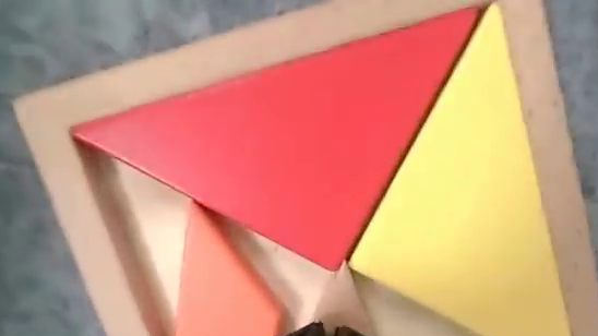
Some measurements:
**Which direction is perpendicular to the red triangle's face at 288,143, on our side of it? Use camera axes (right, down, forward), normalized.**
(-0.08, -0.03, -1.00)

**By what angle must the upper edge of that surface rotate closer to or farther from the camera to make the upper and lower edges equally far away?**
turn it 4 deg closer to the camera

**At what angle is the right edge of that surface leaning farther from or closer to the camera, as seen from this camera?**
6 deg closer to the camera

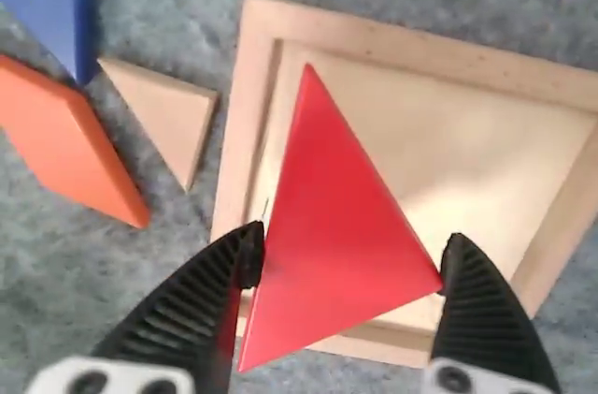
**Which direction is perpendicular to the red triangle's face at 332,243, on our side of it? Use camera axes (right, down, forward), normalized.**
(-0.12, 0.44, -0.89)

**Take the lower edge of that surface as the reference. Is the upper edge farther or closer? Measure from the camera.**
closer

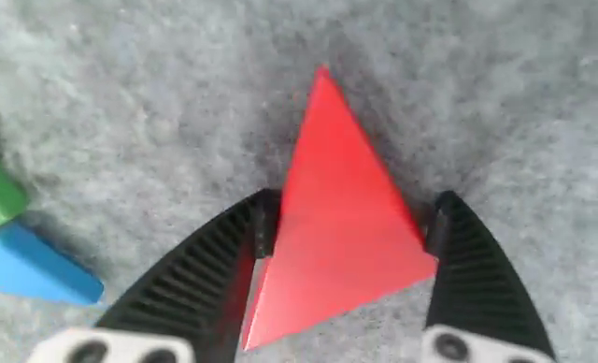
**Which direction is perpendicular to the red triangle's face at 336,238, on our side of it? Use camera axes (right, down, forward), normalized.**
(-0.10, 0.58, -0.81)

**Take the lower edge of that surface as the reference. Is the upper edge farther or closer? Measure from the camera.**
closer

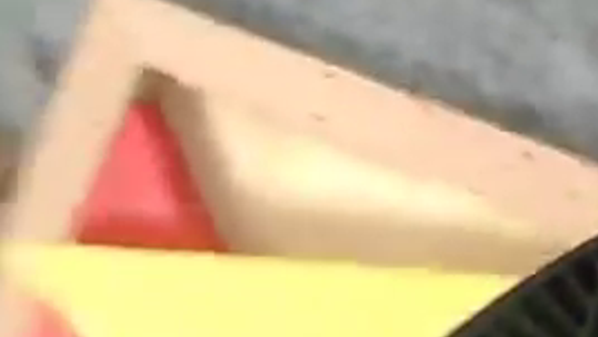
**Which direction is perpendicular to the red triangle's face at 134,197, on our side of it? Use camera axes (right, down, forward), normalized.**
(-0.40, 0.07, -0.91)

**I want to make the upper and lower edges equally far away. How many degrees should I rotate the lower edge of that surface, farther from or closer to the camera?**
turn it 6 deg closer to the camera

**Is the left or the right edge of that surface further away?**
the left edge

